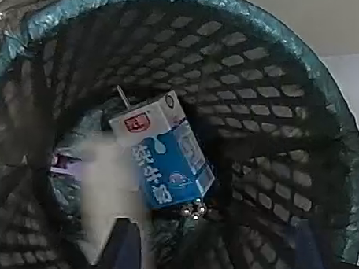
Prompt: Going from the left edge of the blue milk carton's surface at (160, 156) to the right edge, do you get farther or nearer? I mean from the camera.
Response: Nearer.

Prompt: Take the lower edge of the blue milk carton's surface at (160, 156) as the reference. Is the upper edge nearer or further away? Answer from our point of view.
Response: Nearer.

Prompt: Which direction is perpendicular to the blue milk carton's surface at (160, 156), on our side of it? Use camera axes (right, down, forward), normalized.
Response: (-0.26, 0.28, -0.93)

